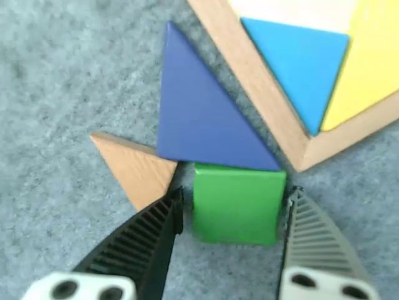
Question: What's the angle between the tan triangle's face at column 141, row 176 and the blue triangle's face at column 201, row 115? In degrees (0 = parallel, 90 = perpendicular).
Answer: 9 deg

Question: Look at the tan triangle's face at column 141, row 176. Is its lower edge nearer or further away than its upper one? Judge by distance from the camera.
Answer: Further away

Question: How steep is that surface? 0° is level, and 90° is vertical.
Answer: 8 deg

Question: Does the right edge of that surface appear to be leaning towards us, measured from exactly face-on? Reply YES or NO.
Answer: YES

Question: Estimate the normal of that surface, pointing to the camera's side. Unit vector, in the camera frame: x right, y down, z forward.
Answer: x=-0.11, y=0.47, z=-0.87

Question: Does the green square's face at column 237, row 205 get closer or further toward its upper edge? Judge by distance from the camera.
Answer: Closer

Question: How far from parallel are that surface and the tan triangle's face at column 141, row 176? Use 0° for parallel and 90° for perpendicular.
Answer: 8 deg

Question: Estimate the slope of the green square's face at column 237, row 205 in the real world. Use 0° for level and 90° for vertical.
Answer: 1 deg

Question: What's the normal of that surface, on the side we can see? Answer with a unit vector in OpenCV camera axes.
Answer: x=-0.04, y=0.37, z=-0.93

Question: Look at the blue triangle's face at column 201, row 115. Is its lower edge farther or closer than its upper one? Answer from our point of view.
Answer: Farther

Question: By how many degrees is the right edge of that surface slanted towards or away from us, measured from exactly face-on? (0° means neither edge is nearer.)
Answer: 3 deg towards us

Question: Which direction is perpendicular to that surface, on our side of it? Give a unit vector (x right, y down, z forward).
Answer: x=-0.05, y=0.35, z=-0.93

